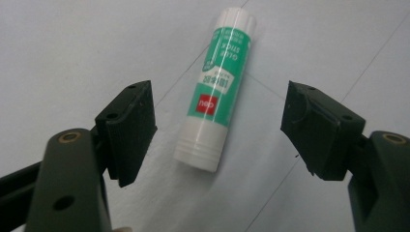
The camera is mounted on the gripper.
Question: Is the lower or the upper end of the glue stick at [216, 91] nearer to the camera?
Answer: The lower end

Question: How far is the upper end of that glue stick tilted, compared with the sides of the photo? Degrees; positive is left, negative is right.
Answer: -16

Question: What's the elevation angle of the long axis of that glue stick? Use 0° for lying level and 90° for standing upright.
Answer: 1°

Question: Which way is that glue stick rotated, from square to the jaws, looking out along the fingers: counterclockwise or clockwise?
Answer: Clockwise

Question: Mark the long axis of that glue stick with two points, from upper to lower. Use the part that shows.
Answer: [239, 8] and [195, 167]

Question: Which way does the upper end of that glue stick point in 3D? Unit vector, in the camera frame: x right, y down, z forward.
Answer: x=0.27, y=-0.95, z=0.15

